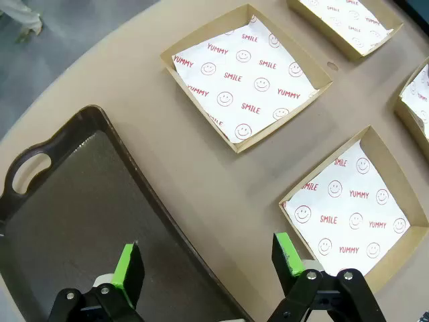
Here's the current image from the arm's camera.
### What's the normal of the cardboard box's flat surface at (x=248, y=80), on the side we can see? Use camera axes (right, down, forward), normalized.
x=-0.09, y=-0.17, z=-0.98

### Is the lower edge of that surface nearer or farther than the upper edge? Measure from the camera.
nearer

